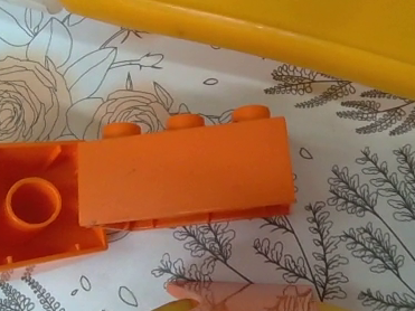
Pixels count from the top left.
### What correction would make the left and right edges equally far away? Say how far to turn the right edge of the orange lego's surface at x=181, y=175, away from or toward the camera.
Turn it 14 degrees away from the camera.

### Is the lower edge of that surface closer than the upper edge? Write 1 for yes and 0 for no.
1

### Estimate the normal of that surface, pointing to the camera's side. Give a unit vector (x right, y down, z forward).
(-0.18, -0.18, -0.97)

